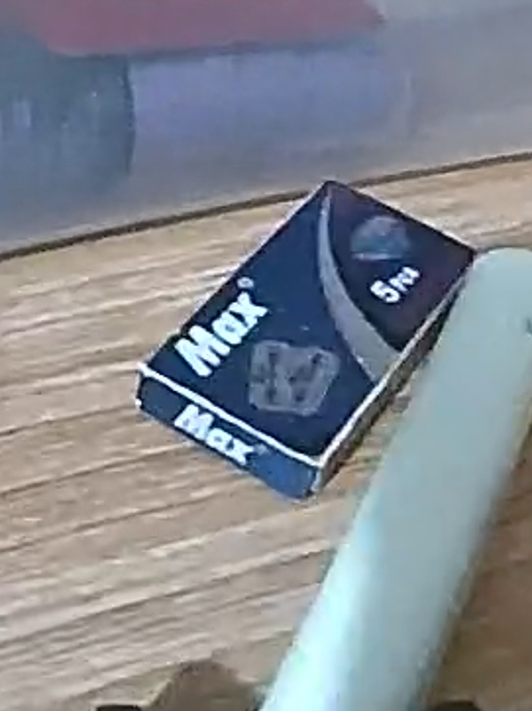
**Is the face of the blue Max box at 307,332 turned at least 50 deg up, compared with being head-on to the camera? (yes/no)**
no

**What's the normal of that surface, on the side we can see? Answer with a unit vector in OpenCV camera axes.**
(0.08, -0.61, -0.79)

